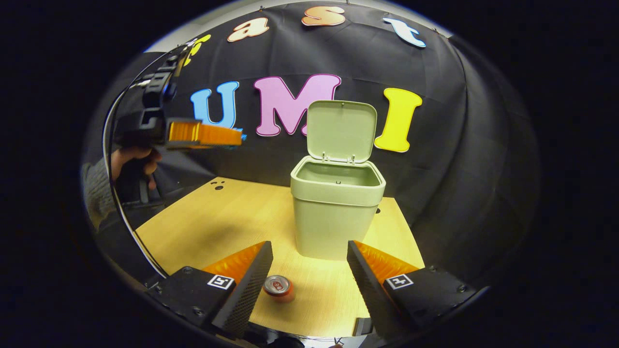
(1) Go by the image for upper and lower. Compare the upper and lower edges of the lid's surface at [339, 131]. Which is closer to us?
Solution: the upper edge
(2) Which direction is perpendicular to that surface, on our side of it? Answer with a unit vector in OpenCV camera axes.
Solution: x=-0.21, y=0.49, z=-0.85
